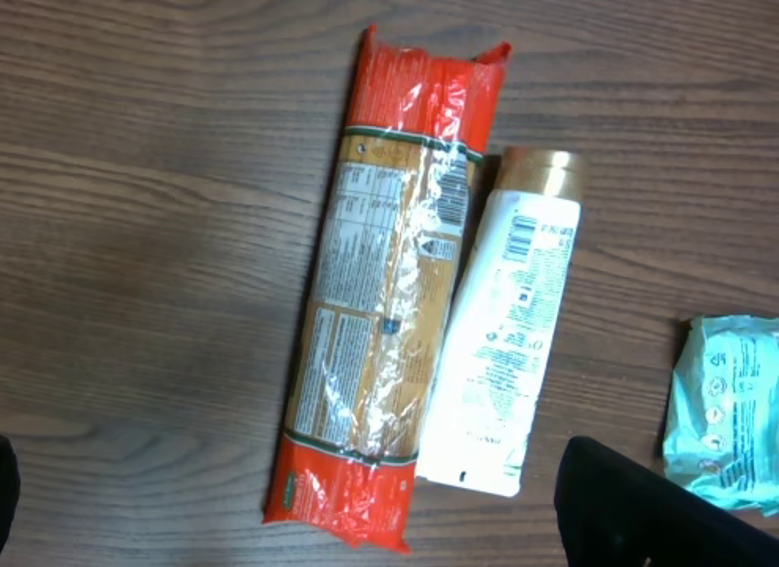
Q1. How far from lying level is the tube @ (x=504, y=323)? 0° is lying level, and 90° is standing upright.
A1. 9 degrees.

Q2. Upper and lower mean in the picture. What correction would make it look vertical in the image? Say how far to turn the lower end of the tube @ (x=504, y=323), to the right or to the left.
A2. Turn it 16 degrees to the right.

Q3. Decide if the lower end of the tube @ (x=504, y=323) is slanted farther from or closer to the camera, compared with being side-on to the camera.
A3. Farther from the camera.

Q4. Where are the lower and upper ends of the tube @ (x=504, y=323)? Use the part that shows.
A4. (x=456, y=490) and (x=553, y=150)

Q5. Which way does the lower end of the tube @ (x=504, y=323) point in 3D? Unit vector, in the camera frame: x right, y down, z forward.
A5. (-0.21, 0.96, 0.19)

